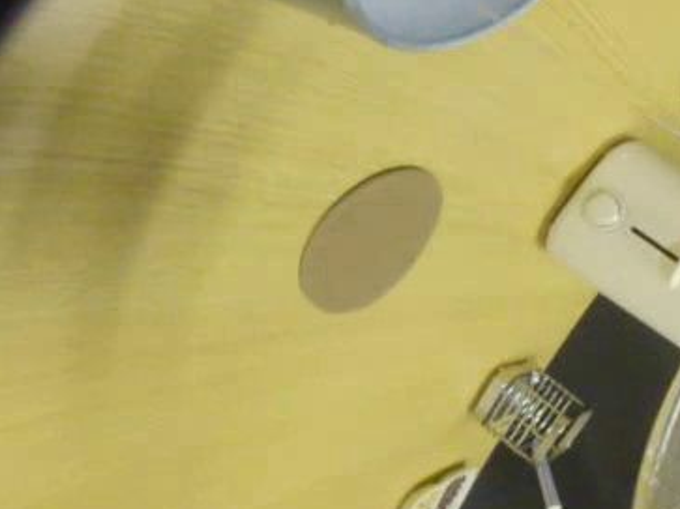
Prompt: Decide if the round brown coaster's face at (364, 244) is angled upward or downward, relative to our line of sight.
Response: down

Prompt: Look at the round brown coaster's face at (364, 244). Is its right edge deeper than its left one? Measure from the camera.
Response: yes

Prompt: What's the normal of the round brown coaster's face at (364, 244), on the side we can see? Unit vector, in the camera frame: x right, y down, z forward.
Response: [0.58, 0.51, -0.63]

